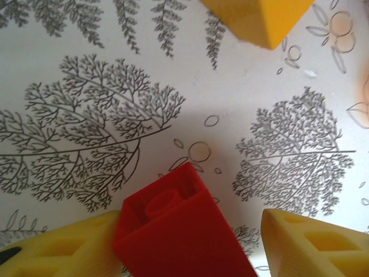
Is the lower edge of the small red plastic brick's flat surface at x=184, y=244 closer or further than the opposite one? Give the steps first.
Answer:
Normal (right, down, forward): [0.09, 0.18, -0.98]
Result: further
